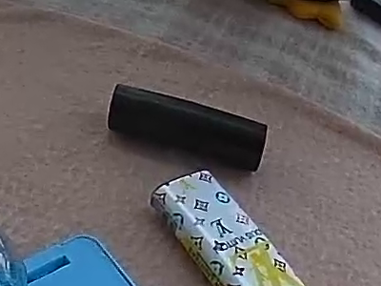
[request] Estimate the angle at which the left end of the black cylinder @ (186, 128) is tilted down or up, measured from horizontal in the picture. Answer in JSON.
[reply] {"direction": "up", "degrees": 19}
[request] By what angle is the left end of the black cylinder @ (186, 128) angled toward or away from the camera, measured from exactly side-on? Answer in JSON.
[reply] {"direction": "away", "degrees": 2}
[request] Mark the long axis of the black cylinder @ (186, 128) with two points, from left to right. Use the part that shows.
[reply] (108, 103) and (262, 156)
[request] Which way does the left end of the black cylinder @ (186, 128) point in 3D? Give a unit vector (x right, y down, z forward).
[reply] (-0.95, -0.31, 0.02)
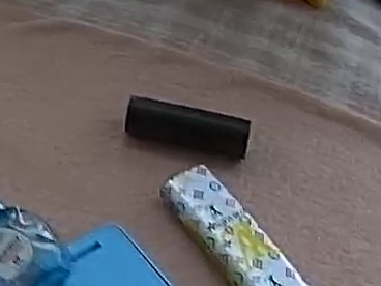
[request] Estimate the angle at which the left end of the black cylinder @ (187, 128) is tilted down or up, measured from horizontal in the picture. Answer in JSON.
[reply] {"direction": "up", "degrees": 12}
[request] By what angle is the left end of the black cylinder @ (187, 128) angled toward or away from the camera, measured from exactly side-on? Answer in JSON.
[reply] {"direction": "away", "degrees": 3}
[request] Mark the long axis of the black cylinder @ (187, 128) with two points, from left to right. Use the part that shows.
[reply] (124, 115) and (249, 142)
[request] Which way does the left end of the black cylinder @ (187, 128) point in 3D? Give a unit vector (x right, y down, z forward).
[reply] (-0.98, -0.20, 0.04)
